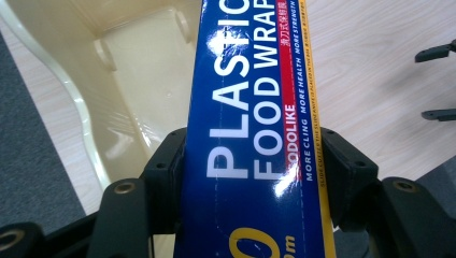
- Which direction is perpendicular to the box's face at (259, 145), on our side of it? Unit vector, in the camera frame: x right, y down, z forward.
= x=-0.02, y=-0.37, z=-0.93
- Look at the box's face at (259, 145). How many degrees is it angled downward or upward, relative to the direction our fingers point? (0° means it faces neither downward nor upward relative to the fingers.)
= 39 degrees up
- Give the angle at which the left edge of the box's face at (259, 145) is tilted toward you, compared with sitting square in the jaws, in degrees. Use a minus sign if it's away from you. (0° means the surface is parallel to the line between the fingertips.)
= -1
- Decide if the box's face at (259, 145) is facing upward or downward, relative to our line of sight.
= Up
